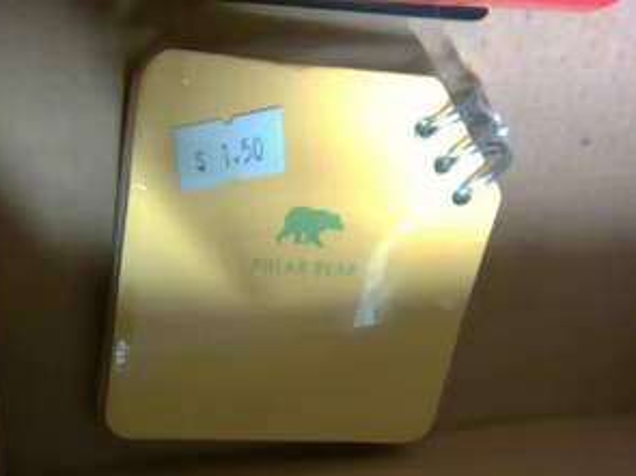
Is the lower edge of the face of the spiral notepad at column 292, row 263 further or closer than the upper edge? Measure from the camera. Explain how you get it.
Normal (right, down, forward): (0.40, 0.25, -0.88)
Result: further

